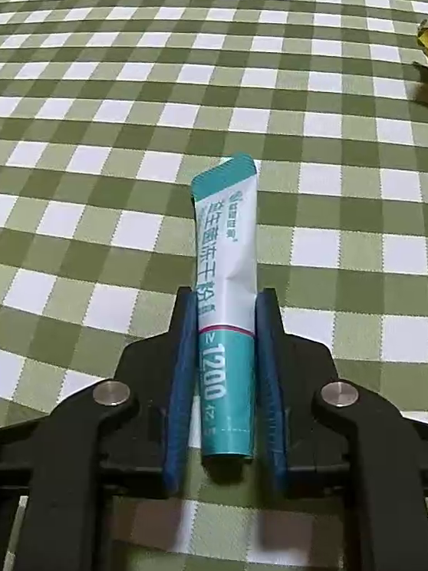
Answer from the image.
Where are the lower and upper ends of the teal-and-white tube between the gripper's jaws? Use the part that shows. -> [229, 457] and [222, 154]
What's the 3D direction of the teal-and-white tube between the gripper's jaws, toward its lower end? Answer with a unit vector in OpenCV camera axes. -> [0.01, 0.87, -0.49]
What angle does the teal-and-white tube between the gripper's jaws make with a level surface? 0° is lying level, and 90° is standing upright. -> 0 degrees
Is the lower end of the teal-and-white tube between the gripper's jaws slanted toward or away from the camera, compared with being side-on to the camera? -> toward
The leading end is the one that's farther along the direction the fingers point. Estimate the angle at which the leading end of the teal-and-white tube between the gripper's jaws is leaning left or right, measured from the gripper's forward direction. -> left by 1 degree
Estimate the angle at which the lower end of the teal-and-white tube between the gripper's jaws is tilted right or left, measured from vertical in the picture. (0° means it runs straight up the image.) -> right by 1 degree
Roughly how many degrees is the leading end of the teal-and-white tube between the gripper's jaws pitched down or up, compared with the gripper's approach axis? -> up by 34 degrees
